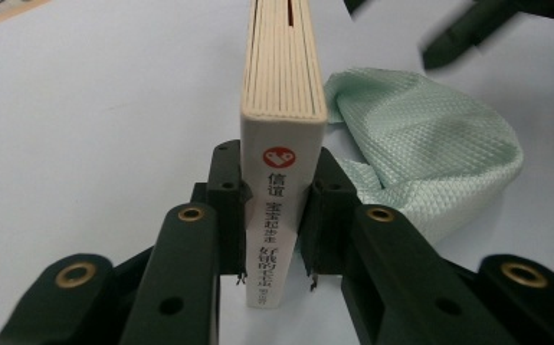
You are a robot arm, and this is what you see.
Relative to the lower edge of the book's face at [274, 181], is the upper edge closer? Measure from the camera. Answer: yes
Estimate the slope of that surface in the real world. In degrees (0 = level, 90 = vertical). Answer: 81°
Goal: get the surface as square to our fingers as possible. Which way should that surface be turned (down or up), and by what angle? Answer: turn it up by 27°
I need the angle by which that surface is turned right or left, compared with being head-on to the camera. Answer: right by 3°
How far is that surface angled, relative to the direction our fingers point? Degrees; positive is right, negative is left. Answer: -1
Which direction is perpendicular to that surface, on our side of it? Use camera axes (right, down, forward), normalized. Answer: (0.04, 0.70, -0.72)
